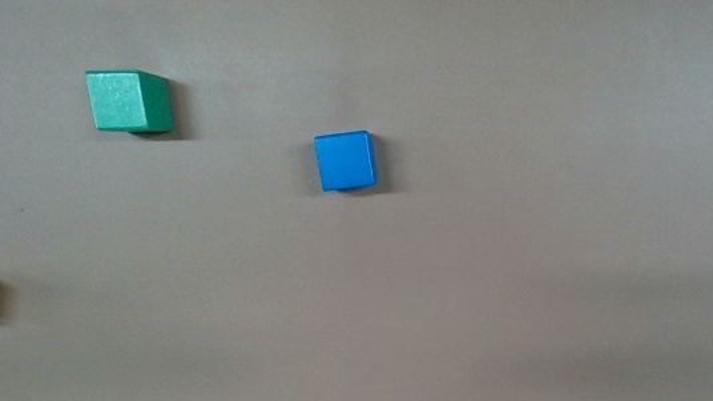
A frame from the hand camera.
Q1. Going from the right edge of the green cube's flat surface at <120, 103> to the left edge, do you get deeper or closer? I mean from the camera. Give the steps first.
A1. Normal (right, down, forward): [-0.15, 0.06, -0.99]
Result: Deeper

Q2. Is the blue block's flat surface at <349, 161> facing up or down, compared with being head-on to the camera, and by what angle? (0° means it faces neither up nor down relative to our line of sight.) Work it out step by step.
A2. Normal (right, down, forward): [-0.17, 0.07, -0.98]
Result: 0°

